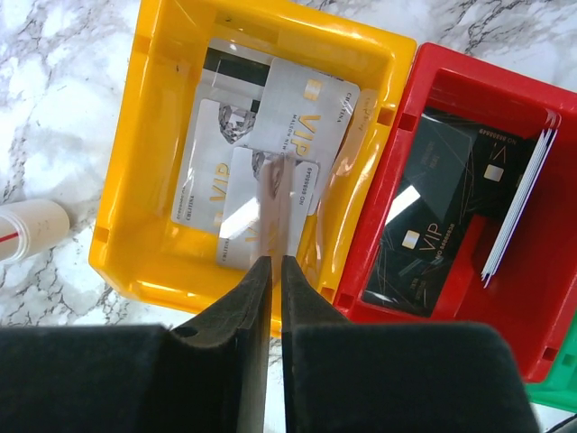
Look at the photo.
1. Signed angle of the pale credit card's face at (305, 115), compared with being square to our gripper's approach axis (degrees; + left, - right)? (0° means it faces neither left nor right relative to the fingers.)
4
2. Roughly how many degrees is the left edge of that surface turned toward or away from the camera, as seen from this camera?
1 degree away from the camera
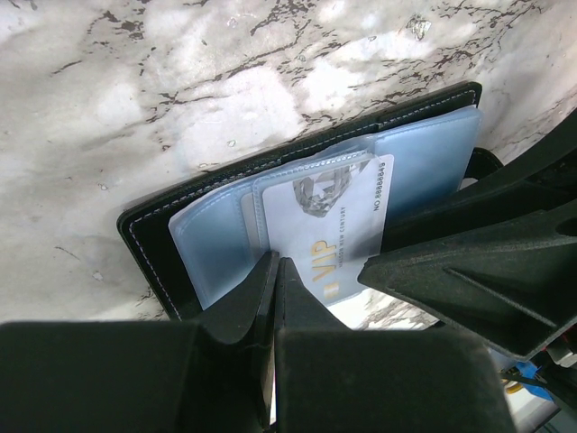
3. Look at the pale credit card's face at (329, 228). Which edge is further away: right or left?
The right edge
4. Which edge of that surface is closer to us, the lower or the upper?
The upper edge
